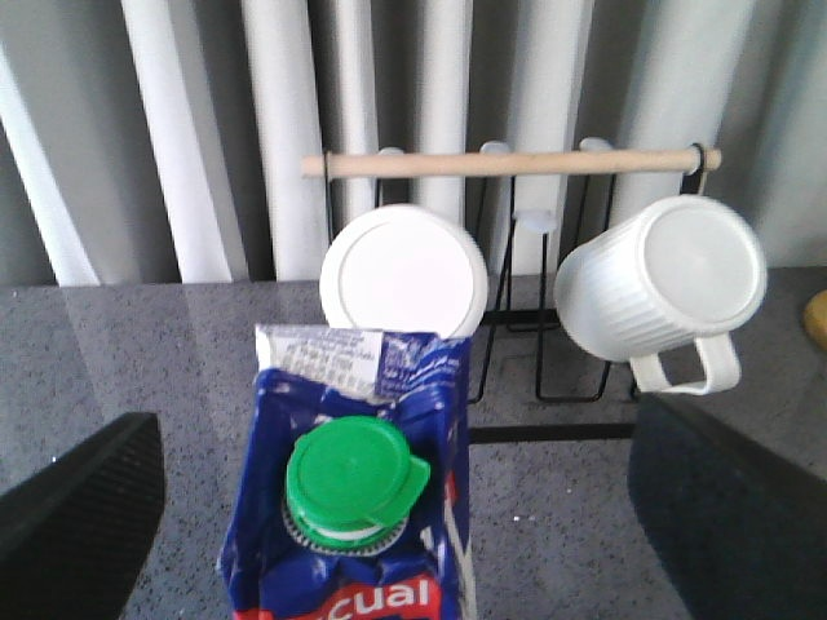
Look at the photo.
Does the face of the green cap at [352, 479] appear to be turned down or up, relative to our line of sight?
up

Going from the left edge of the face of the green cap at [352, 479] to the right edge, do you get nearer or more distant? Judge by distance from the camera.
nearer

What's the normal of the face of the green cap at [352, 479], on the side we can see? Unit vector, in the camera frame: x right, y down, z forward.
(-0.11, -0.75, -0.65)

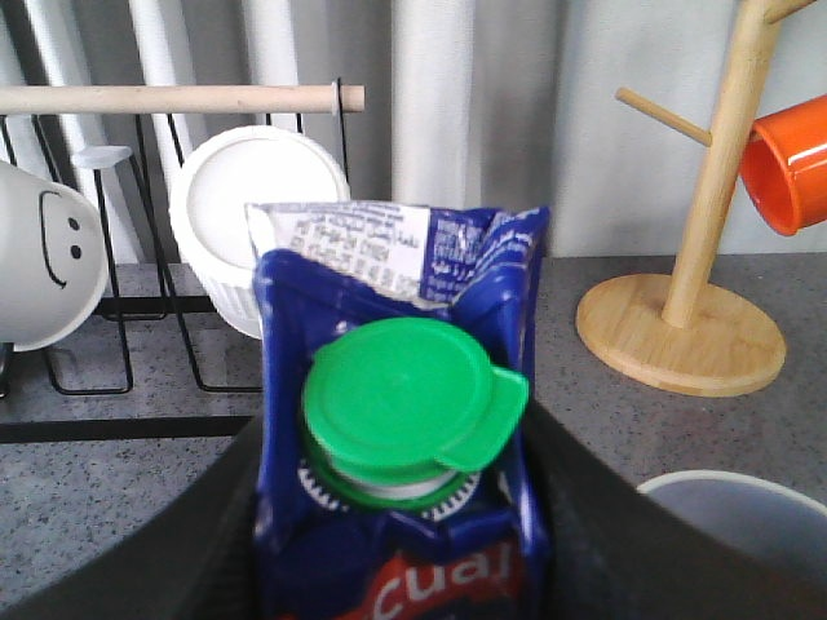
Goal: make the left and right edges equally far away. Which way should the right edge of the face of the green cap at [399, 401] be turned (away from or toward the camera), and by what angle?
turn it 3° away from the camera

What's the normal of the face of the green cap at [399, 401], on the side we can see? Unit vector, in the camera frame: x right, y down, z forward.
(-0.03, -0.61, -0.80)

